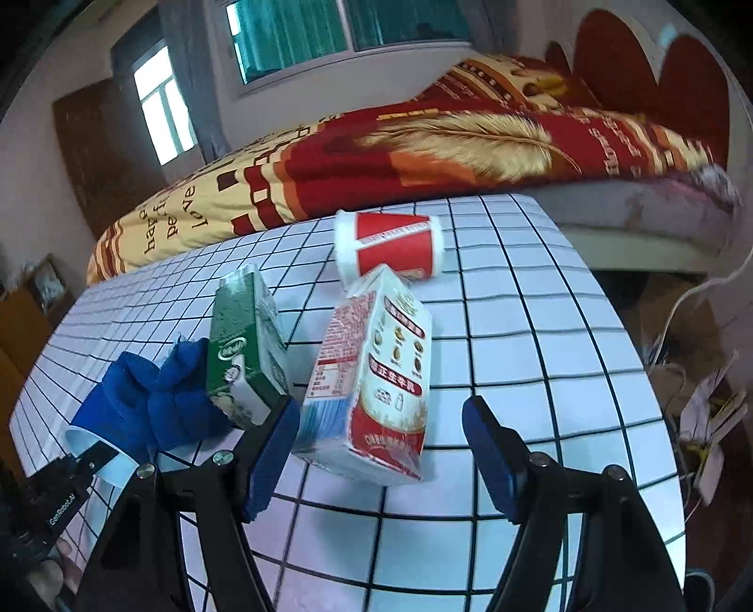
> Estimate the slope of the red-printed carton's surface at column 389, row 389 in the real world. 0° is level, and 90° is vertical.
60°
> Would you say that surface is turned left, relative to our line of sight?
No
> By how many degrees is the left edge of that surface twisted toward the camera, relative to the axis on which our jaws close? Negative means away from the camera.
47
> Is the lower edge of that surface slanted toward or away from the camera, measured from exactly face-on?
Toward
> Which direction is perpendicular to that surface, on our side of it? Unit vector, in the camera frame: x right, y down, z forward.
(0.73, -0.40, -0.55)
